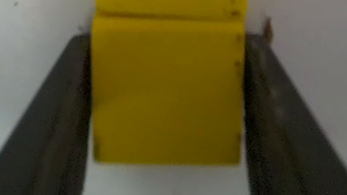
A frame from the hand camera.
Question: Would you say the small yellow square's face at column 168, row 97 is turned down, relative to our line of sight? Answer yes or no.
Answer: yes

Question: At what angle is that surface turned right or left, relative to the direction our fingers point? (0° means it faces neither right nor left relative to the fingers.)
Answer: 1 deg right

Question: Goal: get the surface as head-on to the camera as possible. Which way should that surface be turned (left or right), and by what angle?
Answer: turn it 1 deg left

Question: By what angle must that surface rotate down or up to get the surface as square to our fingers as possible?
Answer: turn it 21 deg down

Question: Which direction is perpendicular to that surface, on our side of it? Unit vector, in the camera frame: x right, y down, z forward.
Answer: [0.03, 0.59, -0.80]

